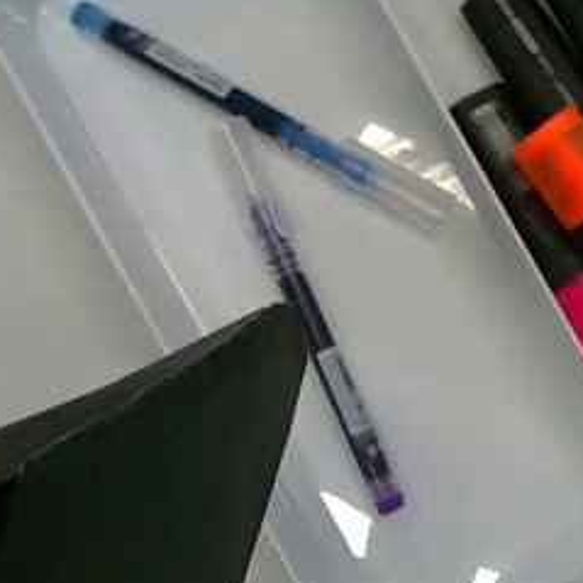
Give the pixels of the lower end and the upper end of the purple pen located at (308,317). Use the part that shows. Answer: (394,510) and (222,122)
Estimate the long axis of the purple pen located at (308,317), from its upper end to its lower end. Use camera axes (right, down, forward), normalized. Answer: x=0.39, y=0.91, z=-0.10
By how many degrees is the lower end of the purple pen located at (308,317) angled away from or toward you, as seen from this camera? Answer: 4° toward me.
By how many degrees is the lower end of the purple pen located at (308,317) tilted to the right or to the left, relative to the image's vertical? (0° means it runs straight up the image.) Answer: 24° to the right.
